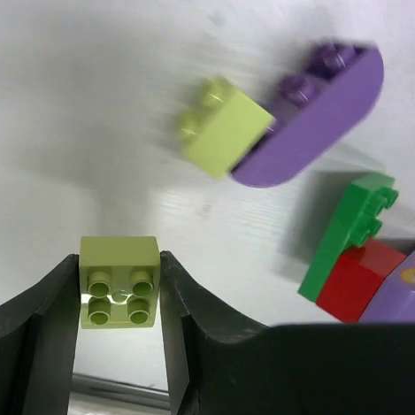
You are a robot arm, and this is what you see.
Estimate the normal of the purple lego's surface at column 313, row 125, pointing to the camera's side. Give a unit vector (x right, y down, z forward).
x=0.11, y=0.47, z=-0.88

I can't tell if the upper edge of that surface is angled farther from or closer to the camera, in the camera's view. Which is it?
closer to the camera

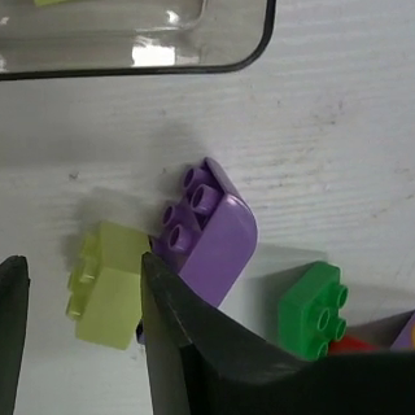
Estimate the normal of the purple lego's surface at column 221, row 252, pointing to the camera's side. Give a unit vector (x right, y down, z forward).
x=0.23, y=0.43, z=-0.87

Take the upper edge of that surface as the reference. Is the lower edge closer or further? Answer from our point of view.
further

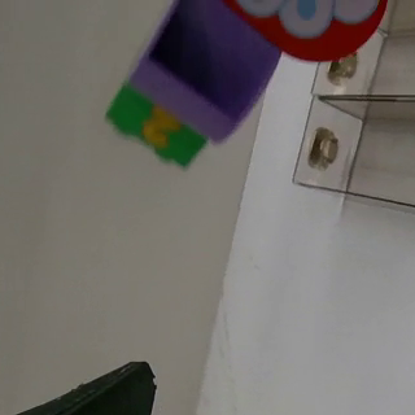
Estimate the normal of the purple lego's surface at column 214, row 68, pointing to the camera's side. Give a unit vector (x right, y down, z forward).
x=-0.06, y=0.32, z=-0.94

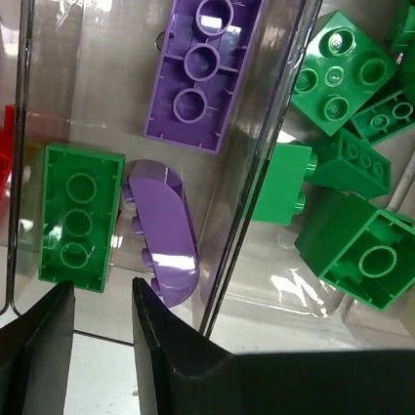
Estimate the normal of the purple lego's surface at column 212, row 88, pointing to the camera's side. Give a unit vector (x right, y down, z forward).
x=0.04, y=0.29, z=-0.96

